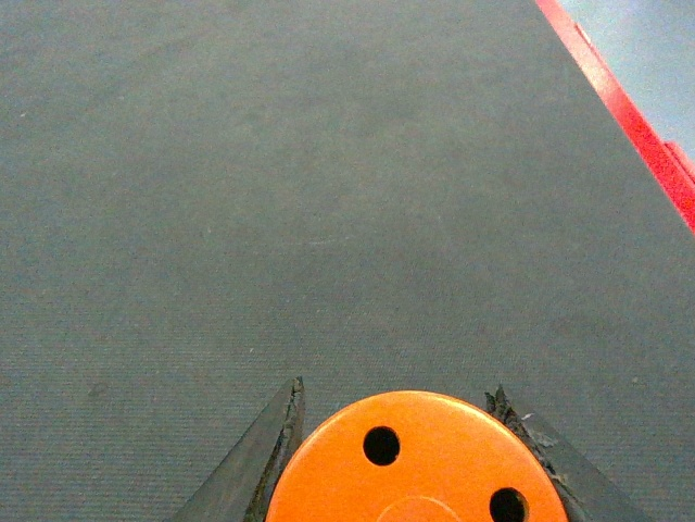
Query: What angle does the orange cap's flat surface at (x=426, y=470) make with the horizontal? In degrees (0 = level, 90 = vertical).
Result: 2 deg
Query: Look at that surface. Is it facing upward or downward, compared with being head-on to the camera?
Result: Upward
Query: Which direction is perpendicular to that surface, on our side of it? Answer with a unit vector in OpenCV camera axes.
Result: (-0.07, -0.64, -0.76)
